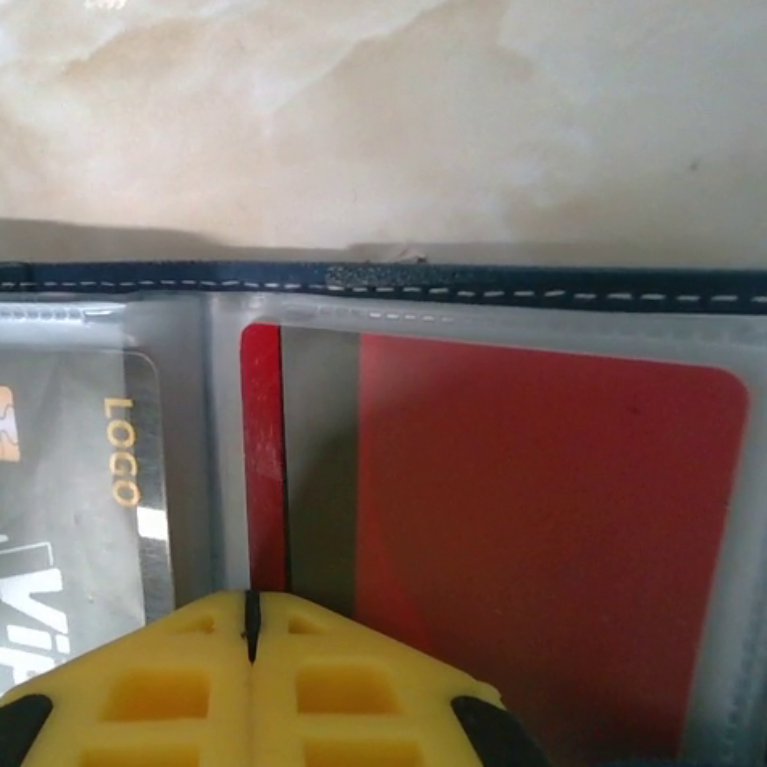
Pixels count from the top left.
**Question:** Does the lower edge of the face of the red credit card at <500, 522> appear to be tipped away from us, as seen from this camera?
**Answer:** yes

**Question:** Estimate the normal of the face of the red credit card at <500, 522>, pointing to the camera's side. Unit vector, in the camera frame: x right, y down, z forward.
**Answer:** x=-0.21, y=0.22, z=-0.95

